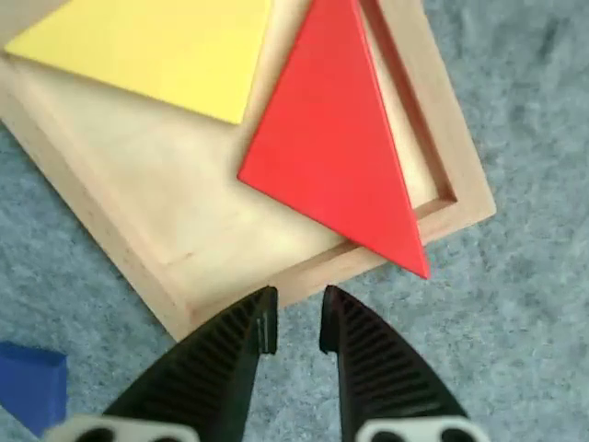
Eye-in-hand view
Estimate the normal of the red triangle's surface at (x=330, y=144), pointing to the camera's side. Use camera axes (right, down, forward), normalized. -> [-0.08, 0.36, -0.93]
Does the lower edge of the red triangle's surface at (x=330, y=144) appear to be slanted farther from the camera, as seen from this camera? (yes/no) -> yes
